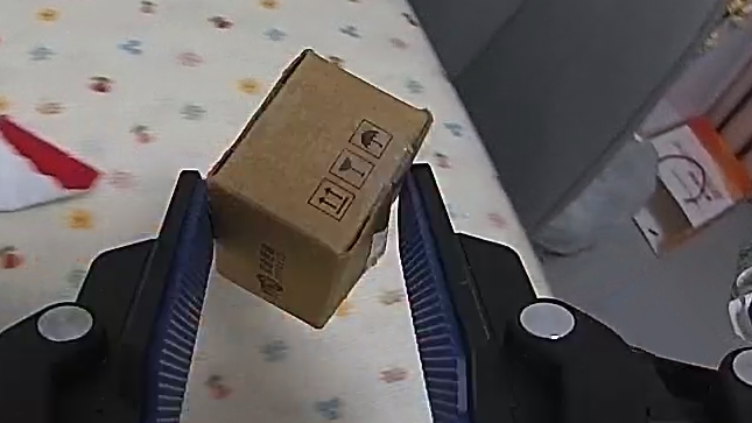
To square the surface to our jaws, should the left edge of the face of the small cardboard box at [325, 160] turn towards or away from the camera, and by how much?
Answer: Turn it away from the camera by 8 degrees.
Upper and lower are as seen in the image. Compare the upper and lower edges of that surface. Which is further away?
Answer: The upper edge.
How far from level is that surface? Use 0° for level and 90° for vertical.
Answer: 9 degrees.
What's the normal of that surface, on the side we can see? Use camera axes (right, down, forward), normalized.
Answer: [0.23, -0.44, -0.87]
